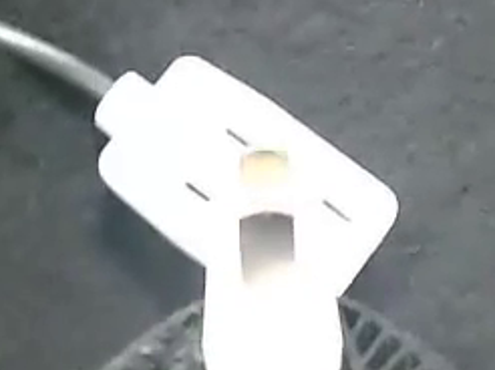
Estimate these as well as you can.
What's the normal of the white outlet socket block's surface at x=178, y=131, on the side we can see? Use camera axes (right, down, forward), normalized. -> (-0.12, -0.25, -0.96)
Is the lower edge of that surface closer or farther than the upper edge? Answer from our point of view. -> Closer
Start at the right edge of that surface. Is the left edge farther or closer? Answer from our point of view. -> Farther
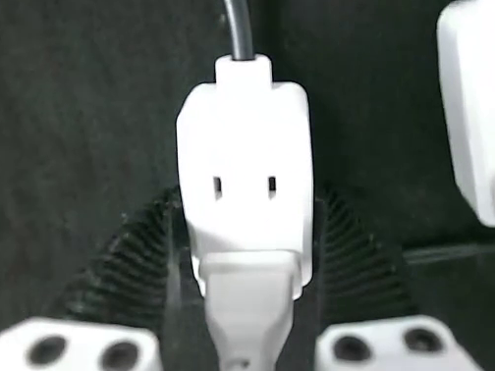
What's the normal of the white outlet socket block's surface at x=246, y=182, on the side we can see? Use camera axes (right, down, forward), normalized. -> (-0.08, 0.40, -0.91)
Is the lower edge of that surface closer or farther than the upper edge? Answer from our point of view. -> Farther
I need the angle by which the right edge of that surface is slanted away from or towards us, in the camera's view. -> Towards us by 5 deg
